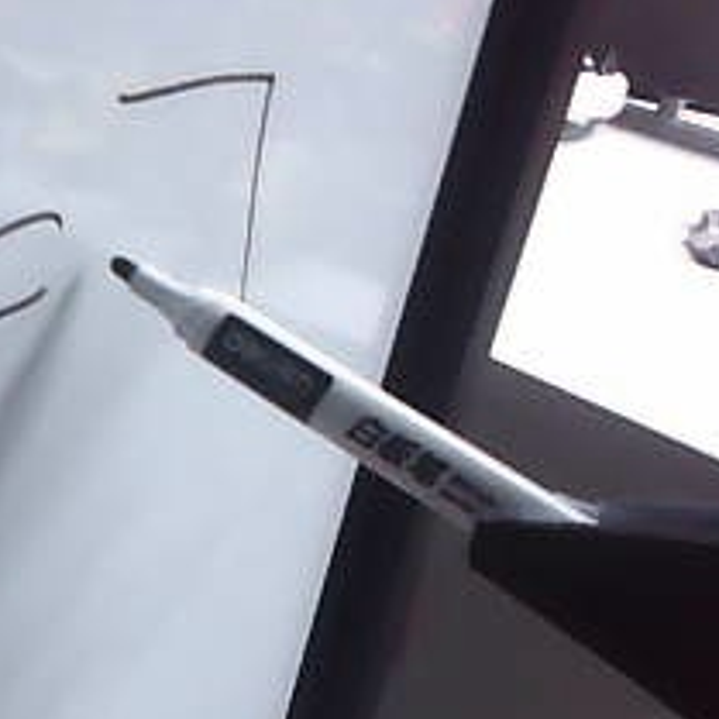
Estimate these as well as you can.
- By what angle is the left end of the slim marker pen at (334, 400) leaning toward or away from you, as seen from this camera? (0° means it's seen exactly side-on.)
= 13 degrees away.
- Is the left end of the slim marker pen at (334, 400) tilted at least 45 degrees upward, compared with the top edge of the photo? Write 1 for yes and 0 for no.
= 0
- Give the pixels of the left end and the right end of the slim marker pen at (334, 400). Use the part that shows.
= (111, 263) and (572, 545)
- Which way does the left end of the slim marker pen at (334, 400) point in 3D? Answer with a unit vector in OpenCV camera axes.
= [-0.82, -0.52, 0.22]
